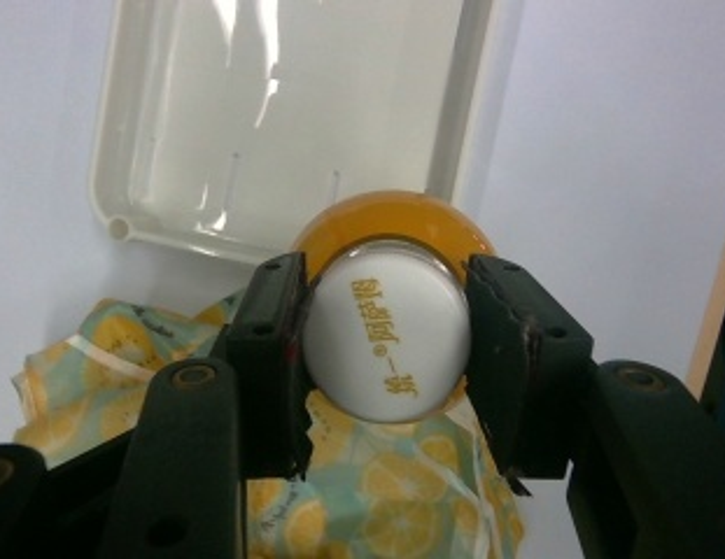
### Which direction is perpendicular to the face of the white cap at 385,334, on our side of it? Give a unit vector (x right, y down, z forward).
[-0.03, 0.17, -0.98]

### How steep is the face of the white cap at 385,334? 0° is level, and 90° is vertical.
4 degrees

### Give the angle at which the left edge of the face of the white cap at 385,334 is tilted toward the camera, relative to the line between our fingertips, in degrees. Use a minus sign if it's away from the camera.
-4

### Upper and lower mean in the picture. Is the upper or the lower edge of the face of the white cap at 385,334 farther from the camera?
the lower edge

